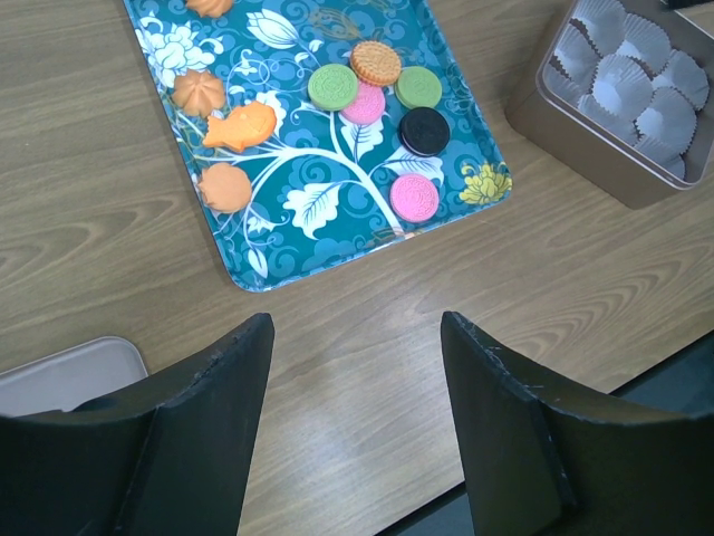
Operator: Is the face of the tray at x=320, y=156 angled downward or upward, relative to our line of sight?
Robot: upward
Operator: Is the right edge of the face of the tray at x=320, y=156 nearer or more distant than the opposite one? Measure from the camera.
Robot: more distant
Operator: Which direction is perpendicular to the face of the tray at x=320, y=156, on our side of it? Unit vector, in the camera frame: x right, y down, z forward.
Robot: (0.22, -0.22, -0.95)
